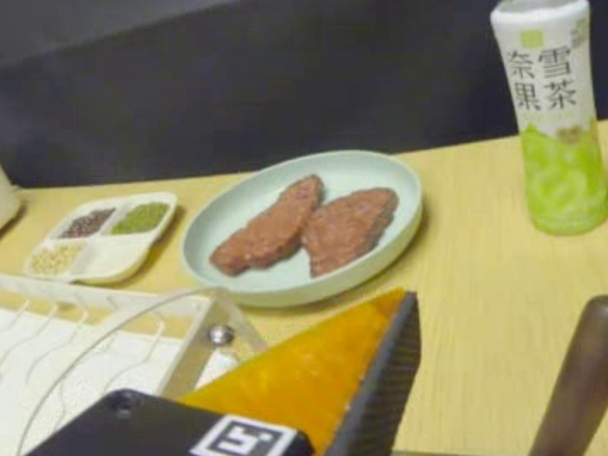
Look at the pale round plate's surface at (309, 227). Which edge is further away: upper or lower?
the upper edge
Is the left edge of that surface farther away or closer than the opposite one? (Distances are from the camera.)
farther away
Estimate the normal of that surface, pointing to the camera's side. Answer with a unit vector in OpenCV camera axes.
[-0.37, -0.78, -0.50]
